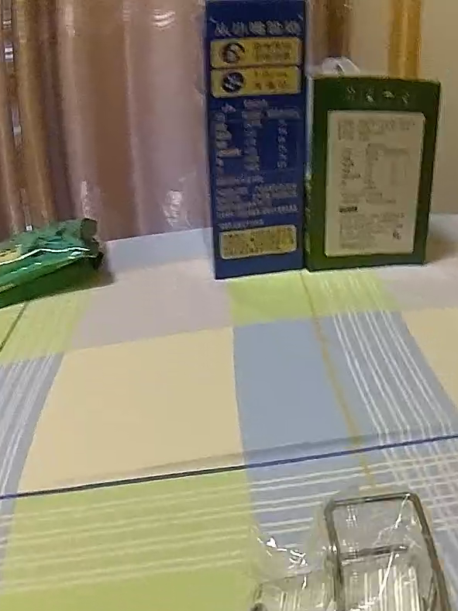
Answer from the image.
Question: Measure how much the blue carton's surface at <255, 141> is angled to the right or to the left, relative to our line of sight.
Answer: to the right by 9 deg

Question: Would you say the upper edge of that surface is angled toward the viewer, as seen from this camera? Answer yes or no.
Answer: yes

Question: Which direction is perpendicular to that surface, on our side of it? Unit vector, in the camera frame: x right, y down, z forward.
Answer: (0.13, 0.41, -0.90)

